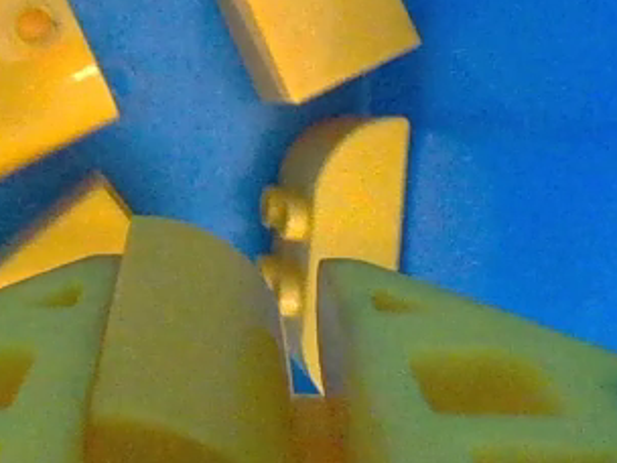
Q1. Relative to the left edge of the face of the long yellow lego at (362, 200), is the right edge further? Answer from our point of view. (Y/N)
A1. Y

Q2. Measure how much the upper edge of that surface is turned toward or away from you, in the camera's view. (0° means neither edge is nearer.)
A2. toward me by 5 deg

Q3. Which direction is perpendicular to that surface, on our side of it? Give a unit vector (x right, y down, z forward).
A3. x=0.23, y=0.13, z=-0.96

